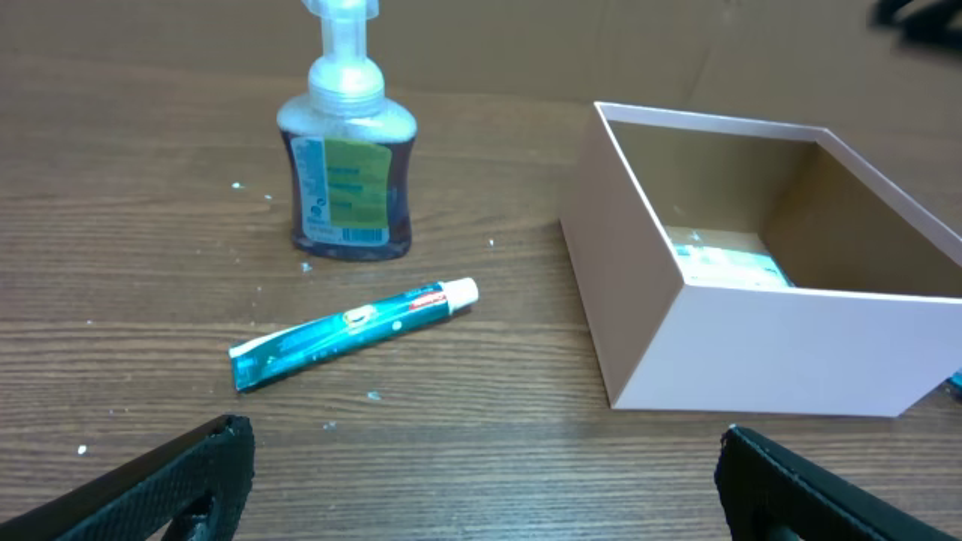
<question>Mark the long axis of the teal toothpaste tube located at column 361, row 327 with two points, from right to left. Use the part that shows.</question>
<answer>column 477, row 288 and column 231, row 372</answer>
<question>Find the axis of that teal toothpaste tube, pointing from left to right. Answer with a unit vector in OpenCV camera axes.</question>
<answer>[0.88, -0.29, 0.38]</answer>
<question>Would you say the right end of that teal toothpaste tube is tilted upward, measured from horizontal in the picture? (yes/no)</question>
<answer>Yes</answer>
